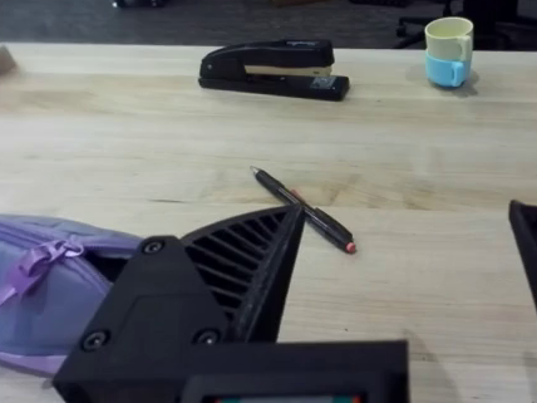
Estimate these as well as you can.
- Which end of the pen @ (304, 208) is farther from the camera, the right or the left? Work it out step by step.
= Ends: left (250, 167); right (357, 249)
Axis, right to left (right, down, forward): (-0.56, -0.48, 0.68)
Result: Left
